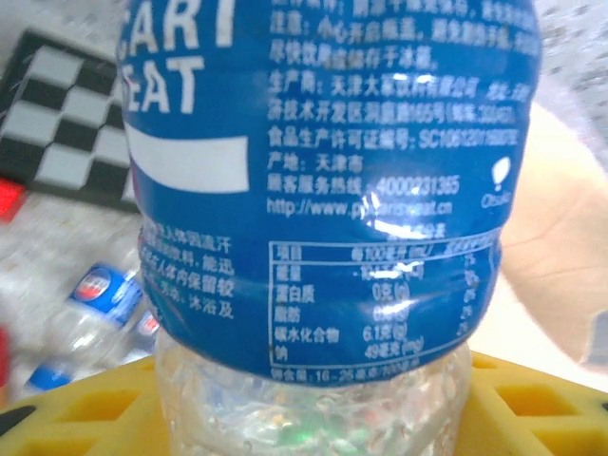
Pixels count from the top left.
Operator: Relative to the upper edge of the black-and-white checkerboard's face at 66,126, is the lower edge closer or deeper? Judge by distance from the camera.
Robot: closer
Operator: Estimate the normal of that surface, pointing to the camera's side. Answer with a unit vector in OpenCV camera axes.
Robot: x=0.47, y=-0.37, z=-0.80
